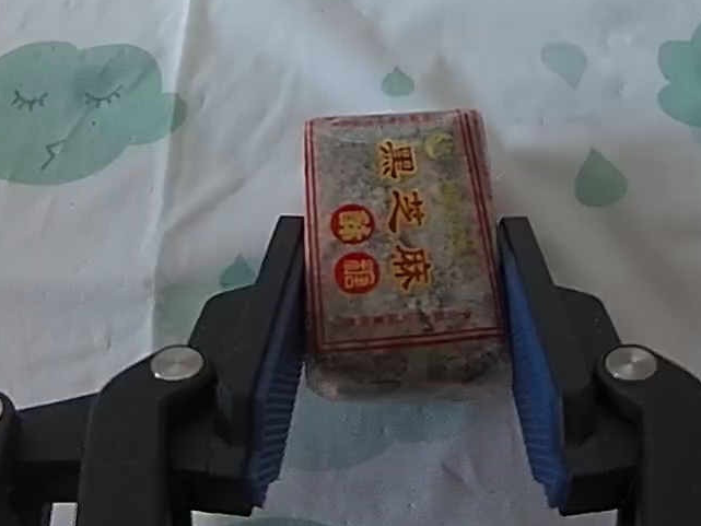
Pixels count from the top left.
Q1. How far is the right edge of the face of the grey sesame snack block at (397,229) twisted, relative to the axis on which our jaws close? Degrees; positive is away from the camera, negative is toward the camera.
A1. -1

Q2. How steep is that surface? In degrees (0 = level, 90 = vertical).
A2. 2 degrees.

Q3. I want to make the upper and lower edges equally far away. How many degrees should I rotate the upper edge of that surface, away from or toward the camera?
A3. Turn it toward the camera by 23 degrees.

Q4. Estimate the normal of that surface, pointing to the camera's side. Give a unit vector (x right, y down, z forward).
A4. [-0.07, -0.35, -0.93]

